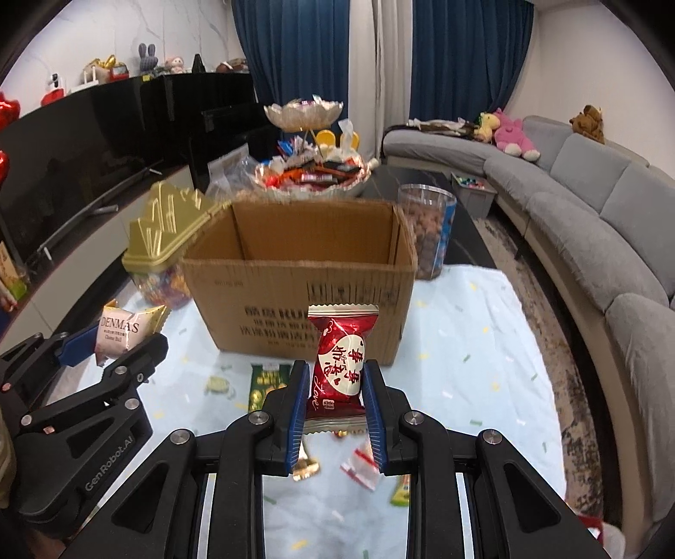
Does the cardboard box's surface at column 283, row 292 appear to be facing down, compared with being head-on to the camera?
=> Yes.
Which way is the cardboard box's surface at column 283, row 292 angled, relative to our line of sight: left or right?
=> Left.
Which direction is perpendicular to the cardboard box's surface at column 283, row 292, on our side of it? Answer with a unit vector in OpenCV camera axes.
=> (-0.10, 0.64, -0.76)
